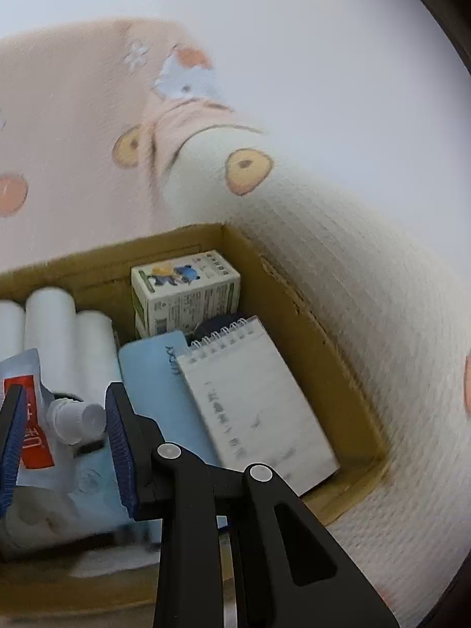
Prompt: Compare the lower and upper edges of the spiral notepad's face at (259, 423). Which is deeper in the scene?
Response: Upper.

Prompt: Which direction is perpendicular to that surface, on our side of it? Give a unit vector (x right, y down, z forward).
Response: [0.03, -0.67, -0.75]

